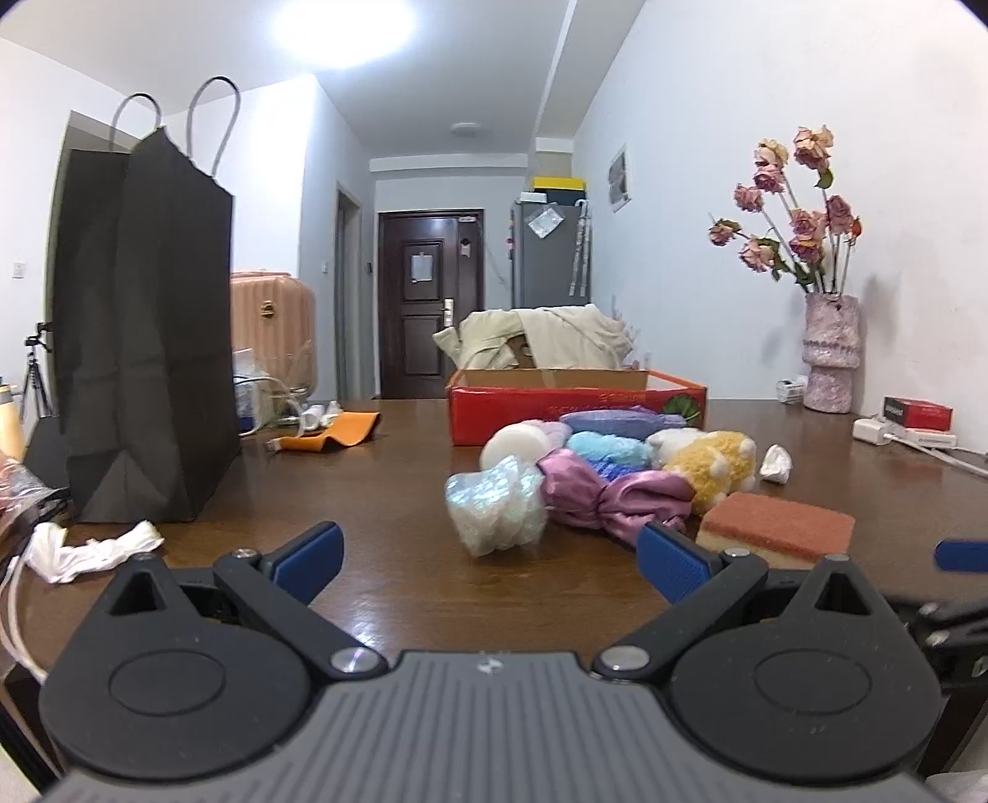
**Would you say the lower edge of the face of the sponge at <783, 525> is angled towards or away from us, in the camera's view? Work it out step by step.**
Normal (right, down, forward): x=-0.01, y=-0.98, z=-0.18
Result: Towards.

